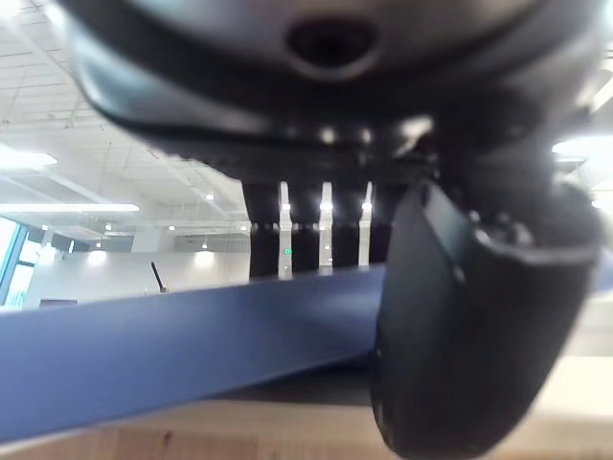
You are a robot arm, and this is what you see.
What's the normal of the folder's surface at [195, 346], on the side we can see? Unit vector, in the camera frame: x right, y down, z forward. (0.15, -0.46, -0.87)
